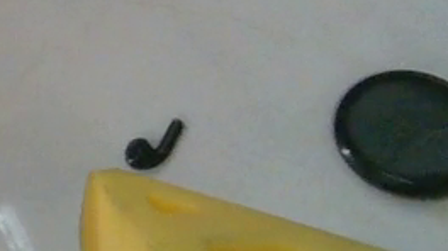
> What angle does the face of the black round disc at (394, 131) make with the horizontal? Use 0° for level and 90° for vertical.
2°
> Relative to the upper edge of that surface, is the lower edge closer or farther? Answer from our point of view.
closer
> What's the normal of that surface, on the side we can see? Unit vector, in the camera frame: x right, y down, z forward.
x=-0.28, y=-0.20, z=-0.94
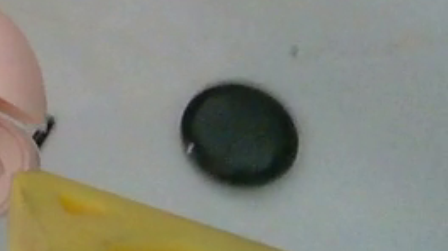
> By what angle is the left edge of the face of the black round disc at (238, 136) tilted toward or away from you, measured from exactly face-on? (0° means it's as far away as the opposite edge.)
0°
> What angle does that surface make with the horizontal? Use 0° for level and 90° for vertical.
2°
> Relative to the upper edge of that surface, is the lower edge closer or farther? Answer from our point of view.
closer
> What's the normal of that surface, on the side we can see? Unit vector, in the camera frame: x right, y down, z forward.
x=-0.02, y=-0.27, z=-0.96
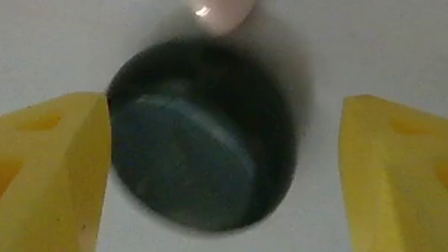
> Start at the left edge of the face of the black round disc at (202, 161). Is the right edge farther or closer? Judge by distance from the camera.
closer
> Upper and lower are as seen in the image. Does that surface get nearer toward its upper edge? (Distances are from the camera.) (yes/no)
yes
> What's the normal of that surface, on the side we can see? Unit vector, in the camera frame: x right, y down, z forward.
x=-0.32, y=0.59, z=-0.74
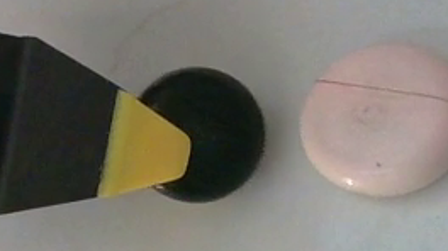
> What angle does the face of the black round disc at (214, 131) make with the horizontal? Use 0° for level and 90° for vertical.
26°
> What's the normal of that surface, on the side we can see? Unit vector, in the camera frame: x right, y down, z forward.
x=-0.12, y=-0.15, z=-0.98
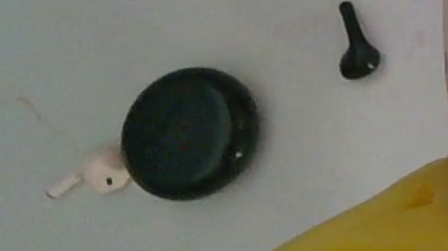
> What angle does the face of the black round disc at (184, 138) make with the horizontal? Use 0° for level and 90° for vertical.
2°
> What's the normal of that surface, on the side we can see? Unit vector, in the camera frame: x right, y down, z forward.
x=-0.42, y=-0.04, z=-0.91
